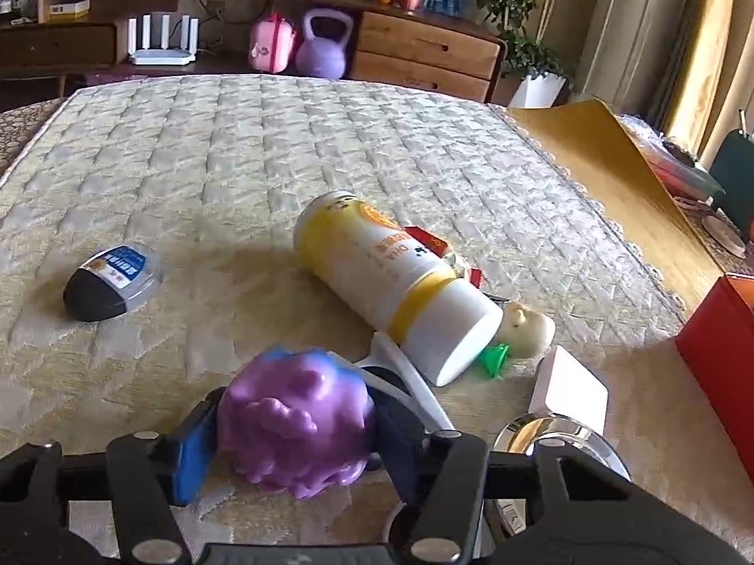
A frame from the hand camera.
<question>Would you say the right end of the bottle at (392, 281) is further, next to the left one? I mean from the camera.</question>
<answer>no</answer>
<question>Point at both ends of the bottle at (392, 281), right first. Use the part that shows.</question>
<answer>(478, 355) and (304, 209)</answer>
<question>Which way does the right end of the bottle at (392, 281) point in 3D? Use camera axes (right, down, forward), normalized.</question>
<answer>(0.67, 0.58, -0.46)</answer>
